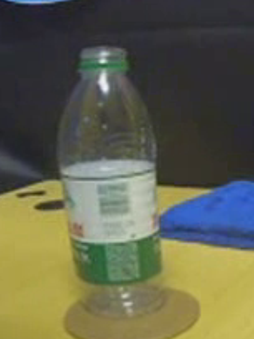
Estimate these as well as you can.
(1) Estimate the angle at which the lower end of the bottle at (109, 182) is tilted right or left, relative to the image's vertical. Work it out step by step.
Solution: Ends: lower (132, 316); upper (94, 47)
Result: 8 degrees right.
